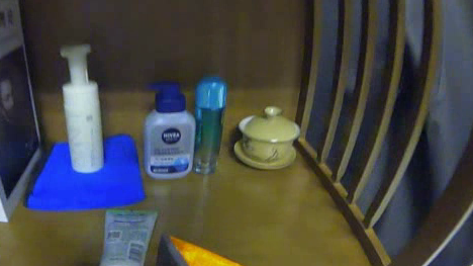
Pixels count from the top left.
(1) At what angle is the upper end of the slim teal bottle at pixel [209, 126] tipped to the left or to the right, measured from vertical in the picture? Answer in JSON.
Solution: {"direction": "right", "degrees": 4}
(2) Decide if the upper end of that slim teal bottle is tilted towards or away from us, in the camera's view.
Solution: Towards.
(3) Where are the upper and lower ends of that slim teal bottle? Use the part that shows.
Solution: [211, 77] and [205, 174]
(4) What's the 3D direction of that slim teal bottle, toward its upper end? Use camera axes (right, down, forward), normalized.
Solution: [0.09, -0.86, -0.50]
